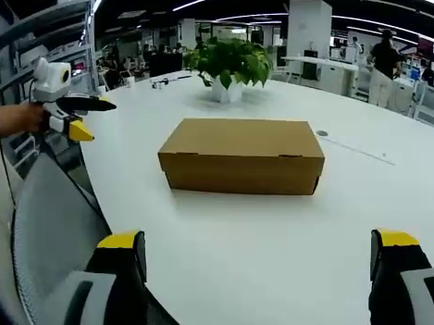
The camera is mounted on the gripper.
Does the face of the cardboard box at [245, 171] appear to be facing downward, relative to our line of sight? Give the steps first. Normal (right, down, forward): (-0.19, 0.61, -0.77)
Result: Yes
